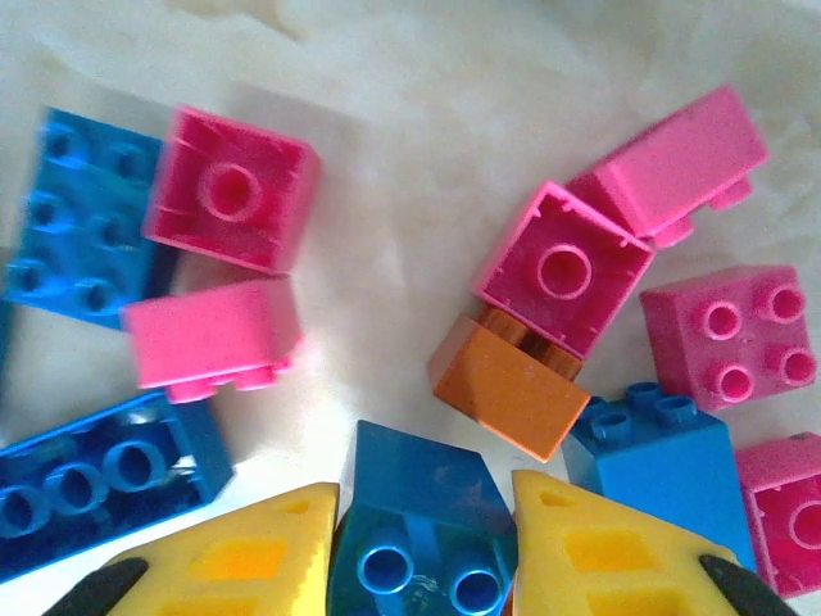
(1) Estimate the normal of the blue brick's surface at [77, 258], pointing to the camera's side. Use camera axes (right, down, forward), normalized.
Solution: (0.03, 0.08, -1.00)
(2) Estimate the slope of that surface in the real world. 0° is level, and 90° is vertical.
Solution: 1°
